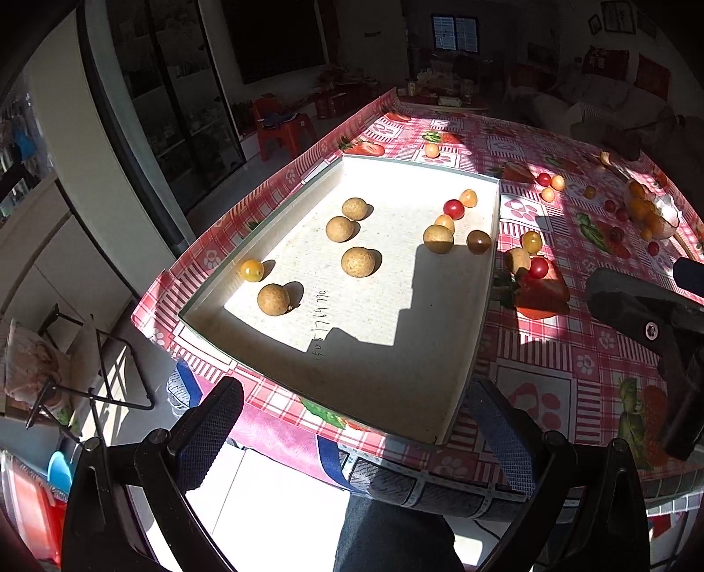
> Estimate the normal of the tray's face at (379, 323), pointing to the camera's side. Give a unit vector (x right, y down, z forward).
(-0.12, -0.66, -0.75)
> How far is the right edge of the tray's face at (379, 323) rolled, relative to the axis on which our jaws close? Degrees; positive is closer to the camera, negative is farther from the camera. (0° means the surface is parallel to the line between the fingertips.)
7
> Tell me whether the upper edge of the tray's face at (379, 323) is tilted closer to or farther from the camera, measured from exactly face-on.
farther from the camera
